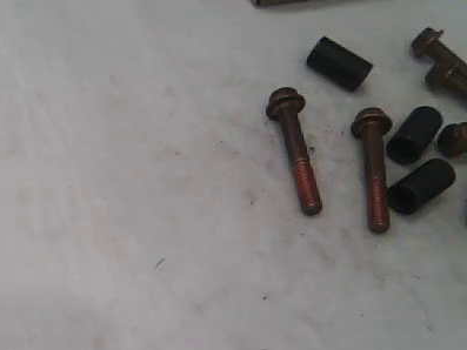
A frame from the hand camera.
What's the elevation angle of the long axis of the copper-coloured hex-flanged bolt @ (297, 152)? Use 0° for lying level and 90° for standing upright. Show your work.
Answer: Ends: upper (280, 88); lower (314, 214)
Axis, lower to upper (right, down, forward): x=-0.18, y=-0.82, z=0.54
Up: x=0.34, y=-0.62, z=-0.71
Result: 3°.
